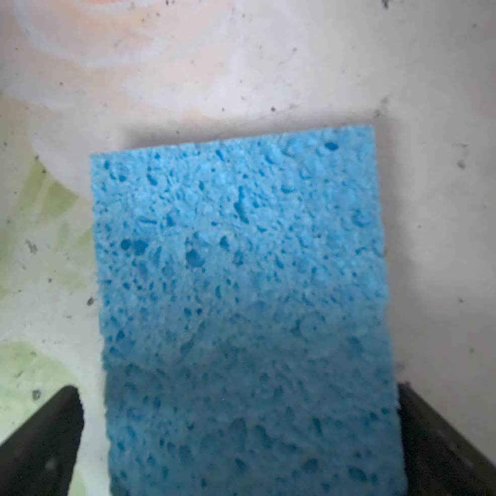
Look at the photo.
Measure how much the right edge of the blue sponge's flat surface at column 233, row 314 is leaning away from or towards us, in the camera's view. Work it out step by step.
Normal (right, down, forward): (-0.03, 0.08, -1.00)
Result: Towards us by 4°
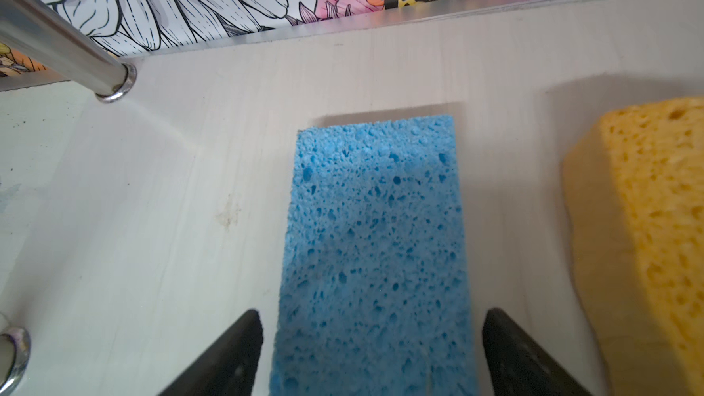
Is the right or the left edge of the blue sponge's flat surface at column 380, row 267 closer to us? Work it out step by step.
Normal (right, down, forward): (-0.25, -0.27, -0.93)
Result: The right edge
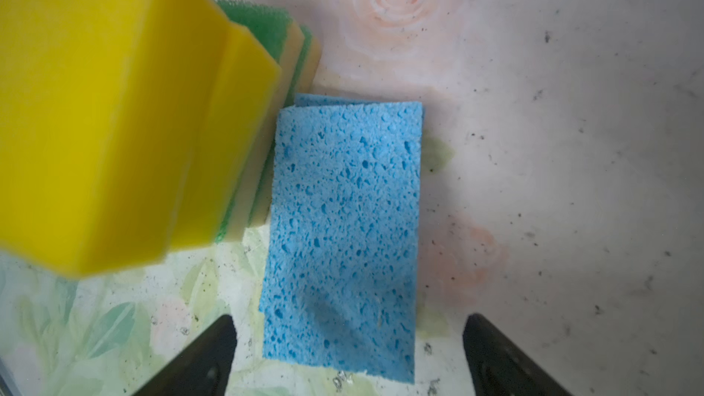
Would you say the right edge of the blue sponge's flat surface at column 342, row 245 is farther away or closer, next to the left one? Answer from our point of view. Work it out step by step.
Normal (right, down, forward): (-0.19, -0.03, -0.98)
Result: Closer
